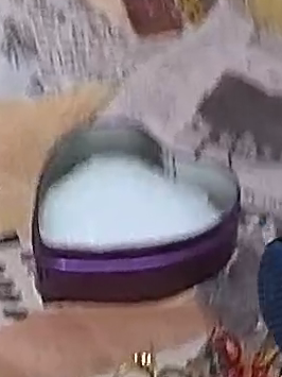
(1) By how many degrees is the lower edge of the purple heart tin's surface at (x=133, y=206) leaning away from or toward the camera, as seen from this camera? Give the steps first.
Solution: Normal (right, down, forward): (0.15, -0.70, -0.70)
Result: Toward the camera by 43 deg.
